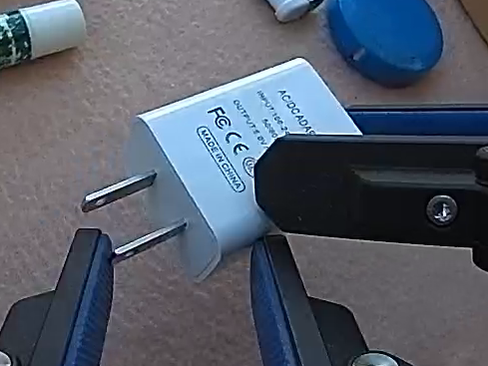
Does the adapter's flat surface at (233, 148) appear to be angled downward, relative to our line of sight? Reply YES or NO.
NO
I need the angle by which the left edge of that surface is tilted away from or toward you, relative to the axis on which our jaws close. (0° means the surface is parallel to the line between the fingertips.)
toward by 16 degrees
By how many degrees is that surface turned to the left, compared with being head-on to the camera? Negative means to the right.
-23
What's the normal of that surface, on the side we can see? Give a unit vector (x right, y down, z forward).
(0.38, -0.35, -0.86)
